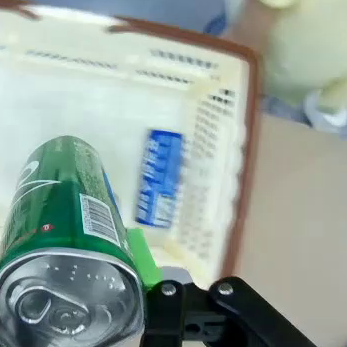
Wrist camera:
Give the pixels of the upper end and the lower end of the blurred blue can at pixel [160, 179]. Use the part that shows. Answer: [165, 130] and [153, 227]
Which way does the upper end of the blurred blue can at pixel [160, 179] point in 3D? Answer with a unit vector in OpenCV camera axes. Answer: x=0.11, y=-0.99, z=0.06
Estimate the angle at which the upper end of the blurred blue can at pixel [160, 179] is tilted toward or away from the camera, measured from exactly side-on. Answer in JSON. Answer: {"direction": "away", "degrees": 3}
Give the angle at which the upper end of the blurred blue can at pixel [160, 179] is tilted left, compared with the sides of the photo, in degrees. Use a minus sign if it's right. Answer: -7
